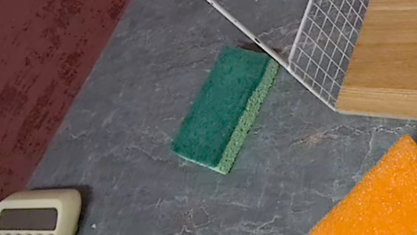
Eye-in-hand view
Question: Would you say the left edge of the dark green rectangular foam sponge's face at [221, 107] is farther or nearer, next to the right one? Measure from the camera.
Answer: farther

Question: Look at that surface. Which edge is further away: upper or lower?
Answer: upper

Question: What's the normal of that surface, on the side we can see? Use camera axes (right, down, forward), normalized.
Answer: (-0.66, -0.42, -0.62)

